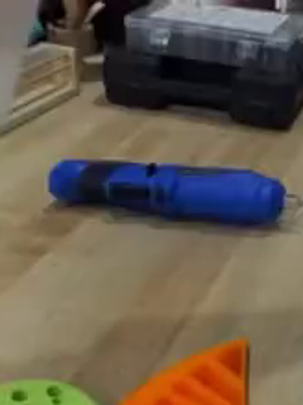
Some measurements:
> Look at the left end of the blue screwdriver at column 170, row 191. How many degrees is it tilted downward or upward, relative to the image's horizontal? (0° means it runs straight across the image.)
7 deg up.
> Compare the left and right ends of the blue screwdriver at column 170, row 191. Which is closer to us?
Right.
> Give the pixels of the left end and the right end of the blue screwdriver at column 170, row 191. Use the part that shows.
column 48, row 176 and column 286, row 205
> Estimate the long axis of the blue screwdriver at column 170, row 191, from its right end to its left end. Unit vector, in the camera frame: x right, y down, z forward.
[-0.96, -0.11, 0.28]
